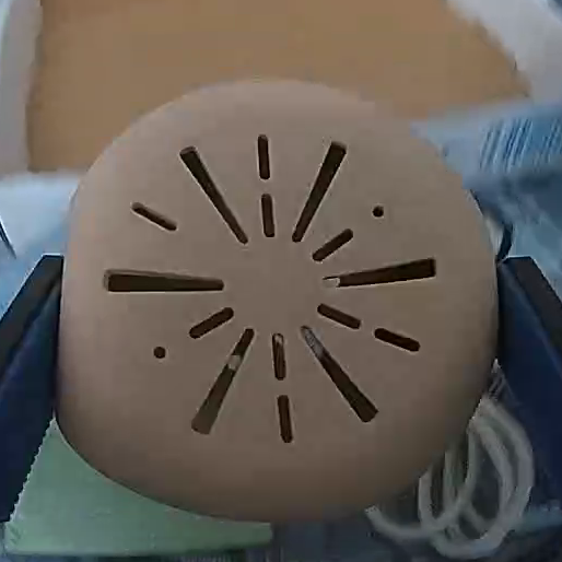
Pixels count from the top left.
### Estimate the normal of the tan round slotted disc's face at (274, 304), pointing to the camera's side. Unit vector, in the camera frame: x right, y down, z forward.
x=0.06, y=-0.27, z=-0.96

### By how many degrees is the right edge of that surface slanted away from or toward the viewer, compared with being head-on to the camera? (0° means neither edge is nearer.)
away from the viewer by 3 deg

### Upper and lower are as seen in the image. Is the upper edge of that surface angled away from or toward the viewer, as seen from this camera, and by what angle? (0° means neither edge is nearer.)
away from the viewer by 14 deg

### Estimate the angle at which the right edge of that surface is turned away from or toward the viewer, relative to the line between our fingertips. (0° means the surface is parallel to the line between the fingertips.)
away from the viewer by 3 deg

